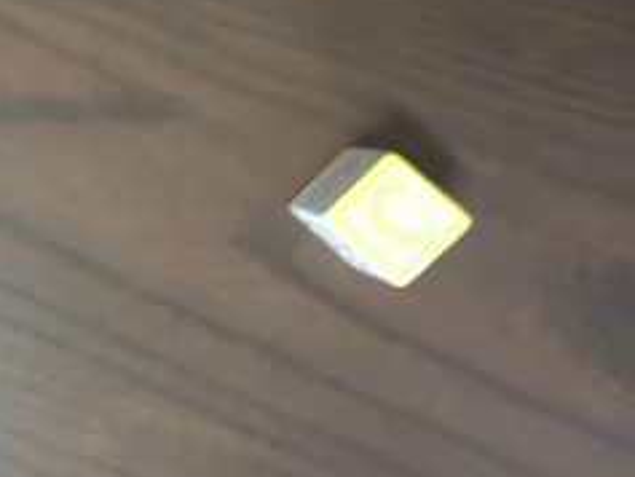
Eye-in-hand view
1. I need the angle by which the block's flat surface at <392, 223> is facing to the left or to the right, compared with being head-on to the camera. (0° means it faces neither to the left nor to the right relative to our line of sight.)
To the right by 22°.
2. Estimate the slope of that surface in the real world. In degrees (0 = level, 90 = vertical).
2°.
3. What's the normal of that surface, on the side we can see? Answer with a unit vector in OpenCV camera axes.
x=0.31, y=0.15, z=-0.94
